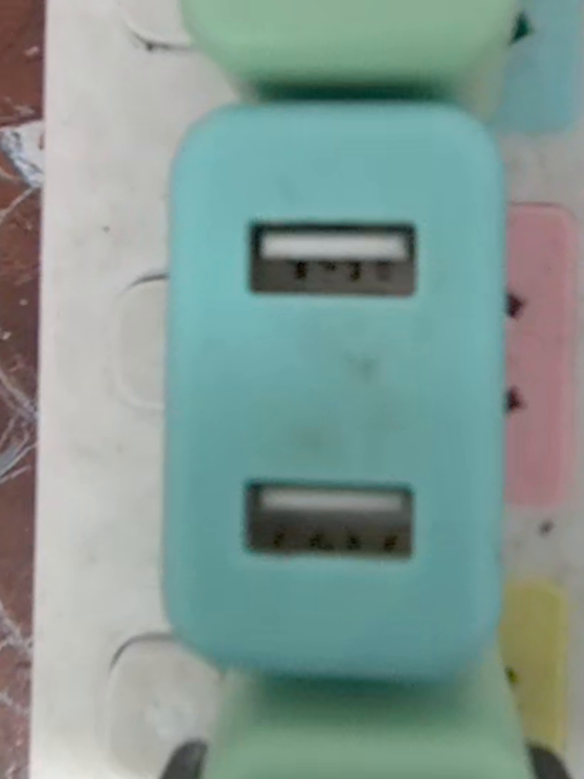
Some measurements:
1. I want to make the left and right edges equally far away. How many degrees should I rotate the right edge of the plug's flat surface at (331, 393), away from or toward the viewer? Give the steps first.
Normal (right, down, forward): [-0.15, 0.12, -0.98]
Result: turn it 6 degrees away from the viewer
